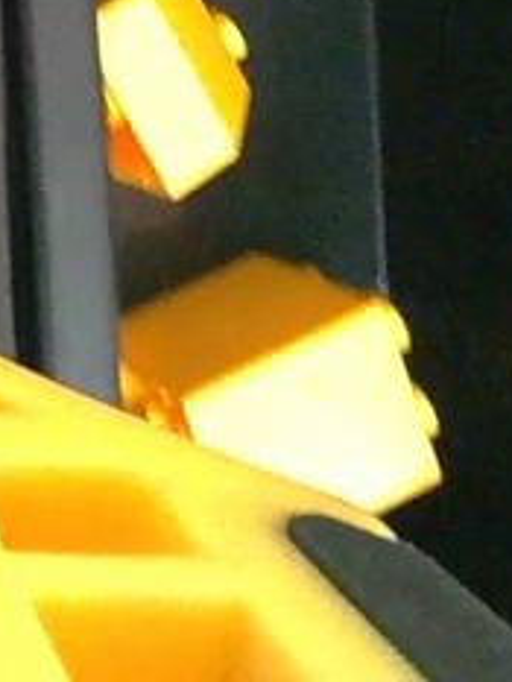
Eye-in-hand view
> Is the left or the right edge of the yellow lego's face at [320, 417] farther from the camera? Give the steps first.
Normal (right, down, forward): x=0.57, y=0.27, z=-0.78
Result: The right edge
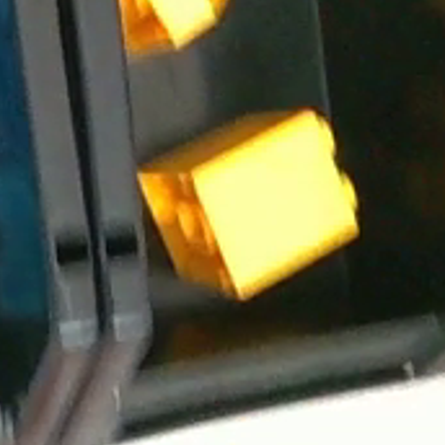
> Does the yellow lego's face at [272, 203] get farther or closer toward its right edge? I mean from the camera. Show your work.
Normal (right, down, forward): x=0.49, y=0.02, z=-0.87
Result: Farther
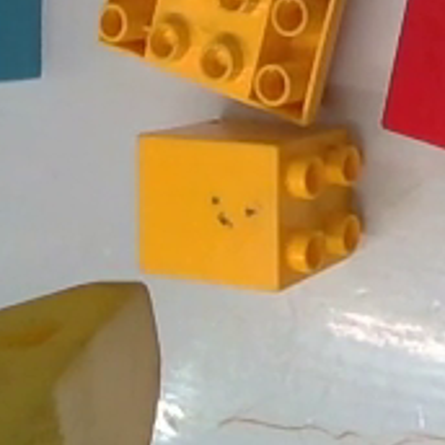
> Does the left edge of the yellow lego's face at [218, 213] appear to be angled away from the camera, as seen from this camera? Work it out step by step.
Normal (right, down, forward): x=-0.59, y=0.18, z=-0.79
Result: Yes
